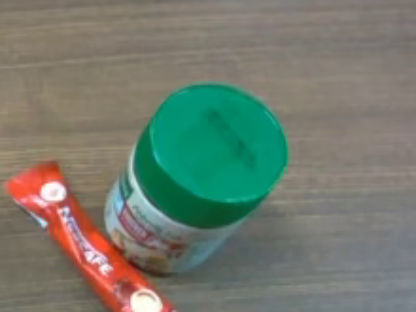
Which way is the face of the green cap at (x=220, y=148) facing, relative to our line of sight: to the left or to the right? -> To the right
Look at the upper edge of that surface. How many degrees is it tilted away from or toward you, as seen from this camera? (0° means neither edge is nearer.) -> Away from me by 34 deg
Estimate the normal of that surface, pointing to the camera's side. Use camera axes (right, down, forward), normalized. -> [0.35, -0.52, -0.78]
